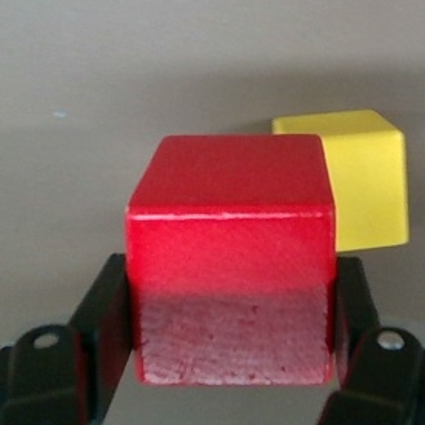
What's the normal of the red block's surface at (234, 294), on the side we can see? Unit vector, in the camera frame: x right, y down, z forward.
(-0.08, 0.36, -0.93)
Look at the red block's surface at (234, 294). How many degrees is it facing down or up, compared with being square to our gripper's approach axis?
down by 2°
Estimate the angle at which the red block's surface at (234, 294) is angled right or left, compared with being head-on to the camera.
left by 3°
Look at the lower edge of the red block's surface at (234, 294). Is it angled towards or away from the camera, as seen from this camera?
away
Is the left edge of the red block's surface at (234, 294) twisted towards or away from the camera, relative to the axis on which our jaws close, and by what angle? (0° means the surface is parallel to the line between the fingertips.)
towards by 1°
